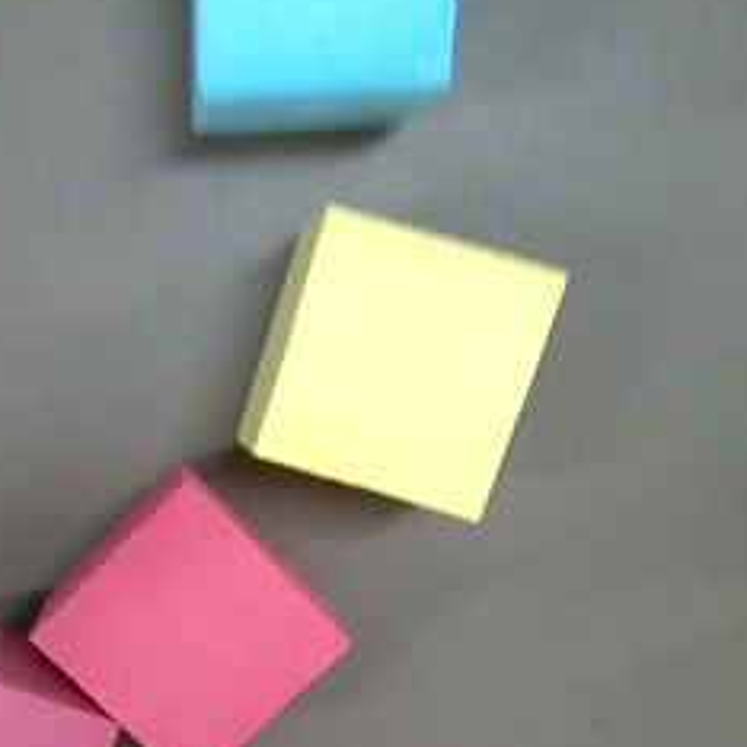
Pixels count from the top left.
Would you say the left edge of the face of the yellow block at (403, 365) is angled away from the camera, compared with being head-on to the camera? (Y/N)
N
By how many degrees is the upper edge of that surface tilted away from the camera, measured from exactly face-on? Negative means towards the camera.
-4
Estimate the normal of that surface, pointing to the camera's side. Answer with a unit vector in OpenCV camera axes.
x=0.16, y=0.07, z=-0.98
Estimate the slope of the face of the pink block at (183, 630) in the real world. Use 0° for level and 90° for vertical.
0 degrees.
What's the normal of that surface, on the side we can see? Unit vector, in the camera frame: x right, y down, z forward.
x=0.18, y=0.04, z=-0.98
